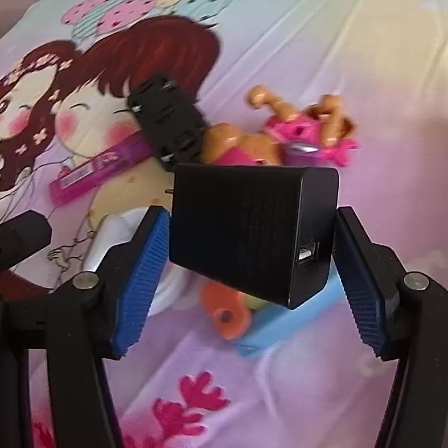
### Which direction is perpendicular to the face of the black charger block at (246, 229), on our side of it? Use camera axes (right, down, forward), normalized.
[-0.62, 0.06, -0.78]

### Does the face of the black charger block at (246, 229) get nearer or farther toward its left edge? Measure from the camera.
farther

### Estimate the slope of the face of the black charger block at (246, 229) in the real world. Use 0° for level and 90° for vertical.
31 deg

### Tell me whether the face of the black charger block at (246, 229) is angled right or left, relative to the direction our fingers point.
left

